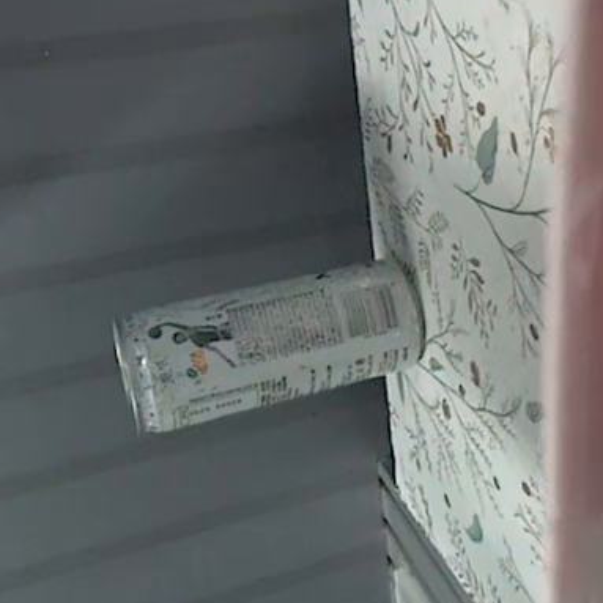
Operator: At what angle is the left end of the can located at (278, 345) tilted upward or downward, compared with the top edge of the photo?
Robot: Down by 14 degrees.
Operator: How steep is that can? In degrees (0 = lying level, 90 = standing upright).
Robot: 88 degrees.
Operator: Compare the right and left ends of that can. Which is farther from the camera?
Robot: Right.
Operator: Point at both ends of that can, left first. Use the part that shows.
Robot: (123, 385) and (422, 308)
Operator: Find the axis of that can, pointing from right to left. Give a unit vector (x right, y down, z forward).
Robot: [-0.95, 0.22, -0.22]
